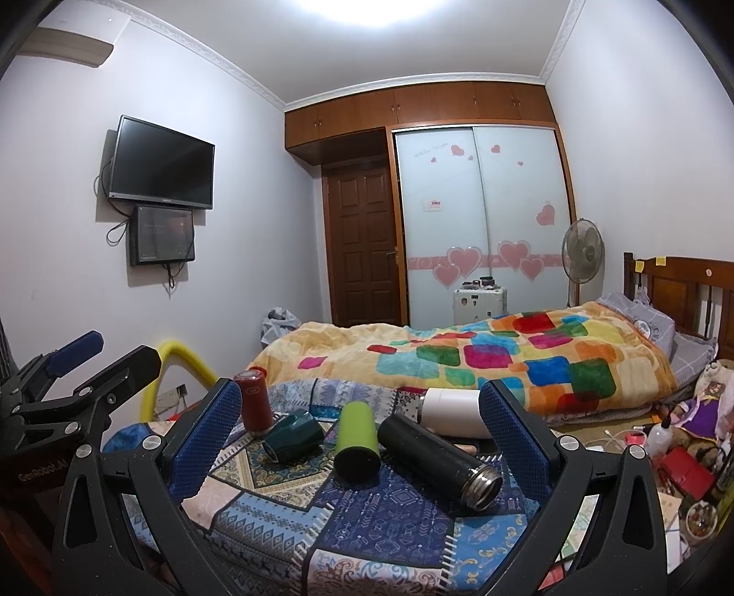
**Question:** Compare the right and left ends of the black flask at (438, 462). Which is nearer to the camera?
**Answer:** Right

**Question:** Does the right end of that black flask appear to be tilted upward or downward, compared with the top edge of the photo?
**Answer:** Down

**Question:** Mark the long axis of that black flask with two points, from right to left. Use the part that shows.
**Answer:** (493, 500) and (383, 421)

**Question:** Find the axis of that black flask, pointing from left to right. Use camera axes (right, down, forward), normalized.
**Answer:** x=0.49, y=0.09, z=-0.87

